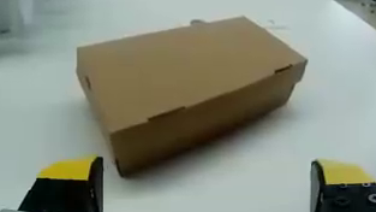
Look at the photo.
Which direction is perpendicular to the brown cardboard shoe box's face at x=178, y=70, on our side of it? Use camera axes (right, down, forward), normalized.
x=0.10, y=-0.69, z=-0.71
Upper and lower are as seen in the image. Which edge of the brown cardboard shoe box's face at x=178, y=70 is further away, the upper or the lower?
The upper edge
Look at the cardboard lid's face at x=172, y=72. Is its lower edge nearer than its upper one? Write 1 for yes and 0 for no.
1
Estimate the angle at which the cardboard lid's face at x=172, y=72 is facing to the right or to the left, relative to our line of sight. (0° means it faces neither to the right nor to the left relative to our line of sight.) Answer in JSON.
{"direction": "right", "degrees": 6}
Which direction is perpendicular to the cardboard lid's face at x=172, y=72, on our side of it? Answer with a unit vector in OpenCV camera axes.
x=0.10, y=-0.70, z=-0.71
